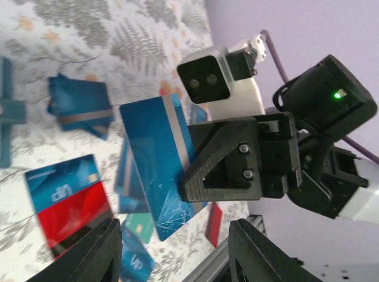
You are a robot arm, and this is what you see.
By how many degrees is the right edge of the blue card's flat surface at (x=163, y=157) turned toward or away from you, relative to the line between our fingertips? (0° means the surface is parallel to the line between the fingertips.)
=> away from me by 45 degrees
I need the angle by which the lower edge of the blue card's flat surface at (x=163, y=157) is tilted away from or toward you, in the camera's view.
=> toward me by 6 degrees
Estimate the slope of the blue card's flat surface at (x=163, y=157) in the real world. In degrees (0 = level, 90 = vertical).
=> 13 degrees
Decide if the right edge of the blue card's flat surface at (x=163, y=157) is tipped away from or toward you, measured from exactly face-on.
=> away from me
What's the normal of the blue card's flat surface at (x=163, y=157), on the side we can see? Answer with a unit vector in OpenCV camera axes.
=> x=0.73, y=-0.12, z=-0.67
